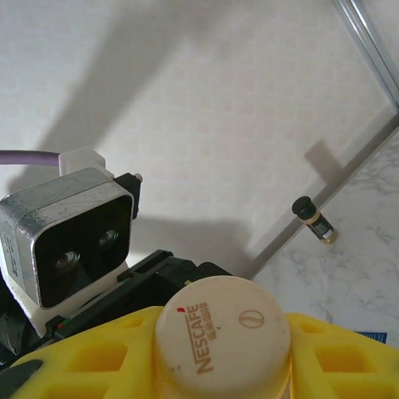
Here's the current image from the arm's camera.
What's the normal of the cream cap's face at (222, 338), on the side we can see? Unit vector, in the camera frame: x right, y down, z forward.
x=-0.04, y=-0.83, z=-0.56
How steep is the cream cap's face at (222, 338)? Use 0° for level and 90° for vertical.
41°
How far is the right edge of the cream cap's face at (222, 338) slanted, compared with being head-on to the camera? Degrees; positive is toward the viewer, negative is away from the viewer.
0
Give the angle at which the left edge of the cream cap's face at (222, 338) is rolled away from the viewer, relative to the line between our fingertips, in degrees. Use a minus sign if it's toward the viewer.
-1
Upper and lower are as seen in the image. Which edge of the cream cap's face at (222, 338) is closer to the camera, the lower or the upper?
the lower edge
